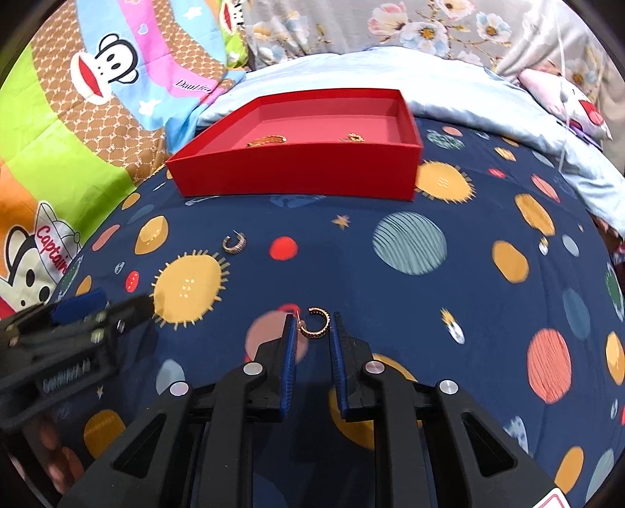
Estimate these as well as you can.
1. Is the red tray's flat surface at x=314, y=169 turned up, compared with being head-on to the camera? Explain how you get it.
Normal (right, down, forward): x=-0.23, y=0.76, z=-0.60
Result: No
